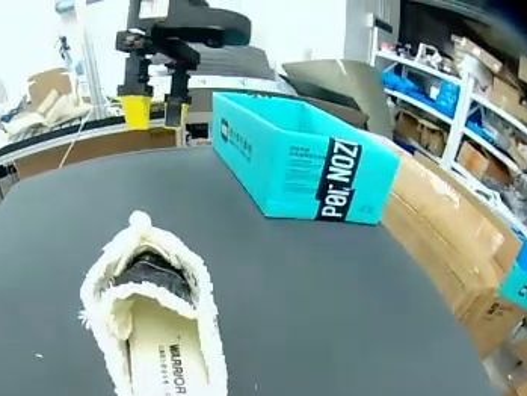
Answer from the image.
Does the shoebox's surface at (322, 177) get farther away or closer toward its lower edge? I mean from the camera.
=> farther away
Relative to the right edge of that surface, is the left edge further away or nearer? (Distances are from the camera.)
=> nearer
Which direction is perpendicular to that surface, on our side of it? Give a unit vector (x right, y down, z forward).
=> (0.33, 0.47, -0.82)
